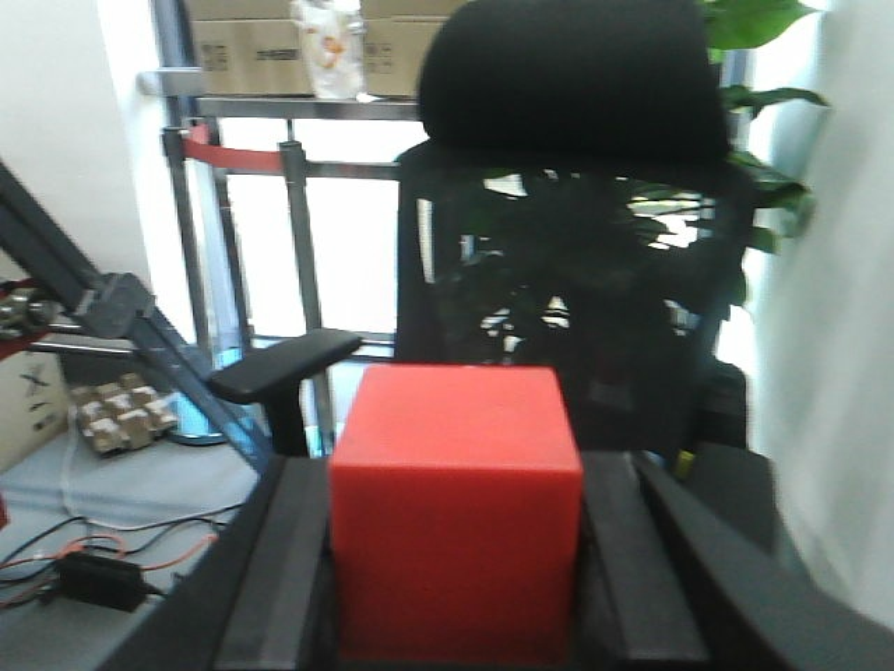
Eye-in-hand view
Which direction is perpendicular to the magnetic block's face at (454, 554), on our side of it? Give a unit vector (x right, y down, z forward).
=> [0.00, 0.36, -0.93]
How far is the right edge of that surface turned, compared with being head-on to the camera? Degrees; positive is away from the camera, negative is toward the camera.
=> 0
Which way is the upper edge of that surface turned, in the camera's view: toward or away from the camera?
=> toward the camera
